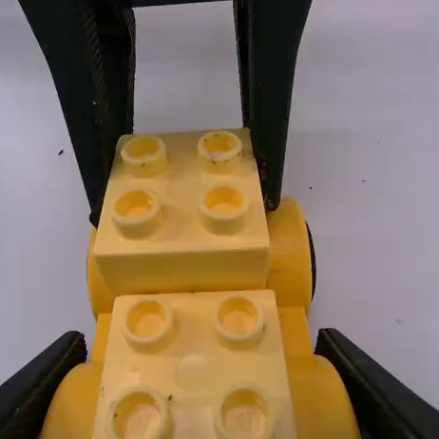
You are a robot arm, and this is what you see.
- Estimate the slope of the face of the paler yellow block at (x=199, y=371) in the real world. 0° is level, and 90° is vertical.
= 1 degree
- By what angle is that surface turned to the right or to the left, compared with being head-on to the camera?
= 4 degrees to the left
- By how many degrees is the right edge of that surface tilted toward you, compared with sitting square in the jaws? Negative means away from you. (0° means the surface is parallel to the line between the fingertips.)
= 3
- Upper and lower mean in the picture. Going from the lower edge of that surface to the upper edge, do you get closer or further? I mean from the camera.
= further
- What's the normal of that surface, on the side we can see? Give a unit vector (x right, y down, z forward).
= (-0.03, -0.65, -0.76)
